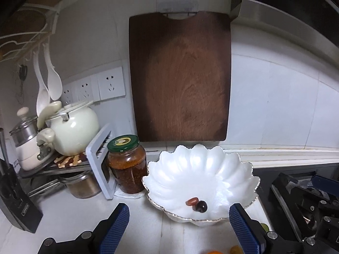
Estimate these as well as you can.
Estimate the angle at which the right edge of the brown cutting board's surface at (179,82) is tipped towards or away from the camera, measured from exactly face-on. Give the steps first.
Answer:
Normal (right, down, forward): [-0.07, 0.34, -0.94]
Result: 1 degree towards
